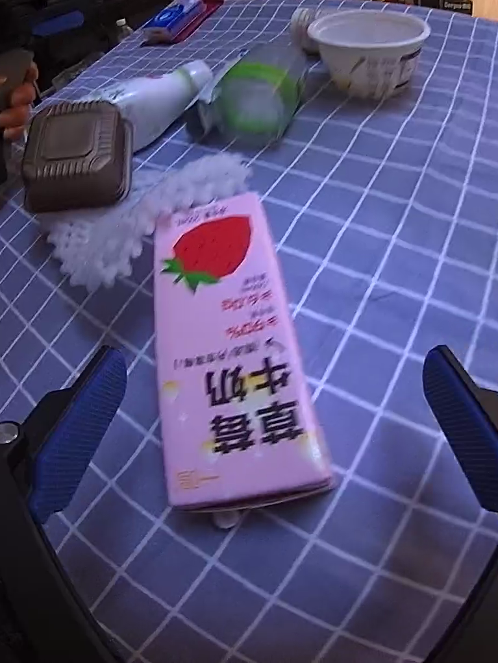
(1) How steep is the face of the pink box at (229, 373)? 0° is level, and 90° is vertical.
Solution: 3°
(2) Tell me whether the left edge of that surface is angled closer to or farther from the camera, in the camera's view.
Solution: farther
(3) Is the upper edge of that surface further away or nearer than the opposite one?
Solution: further away
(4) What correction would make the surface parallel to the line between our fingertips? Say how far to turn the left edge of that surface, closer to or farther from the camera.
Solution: turn it 12° closer to the camera
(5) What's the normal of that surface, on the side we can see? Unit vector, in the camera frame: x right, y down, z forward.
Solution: [-0.26, -0.45, -0.86]
